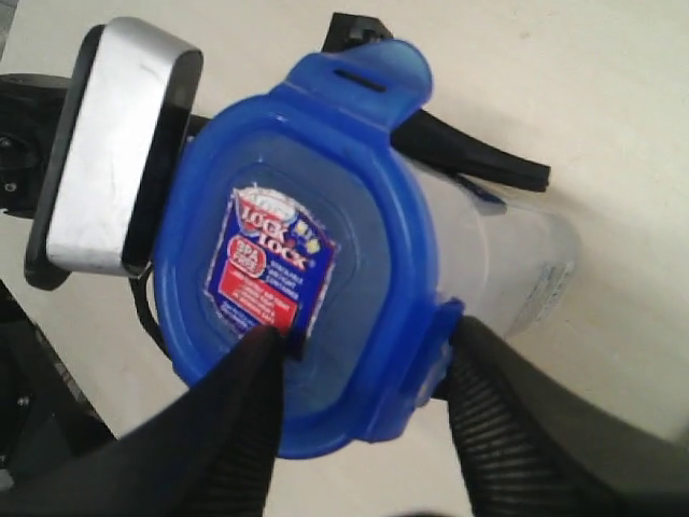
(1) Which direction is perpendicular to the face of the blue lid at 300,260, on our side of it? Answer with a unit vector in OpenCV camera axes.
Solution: [-0.57, 0.09, -0.82]
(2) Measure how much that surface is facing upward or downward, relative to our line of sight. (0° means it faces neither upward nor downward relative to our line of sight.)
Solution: down by 7 deg
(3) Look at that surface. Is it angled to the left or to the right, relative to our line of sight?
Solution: left
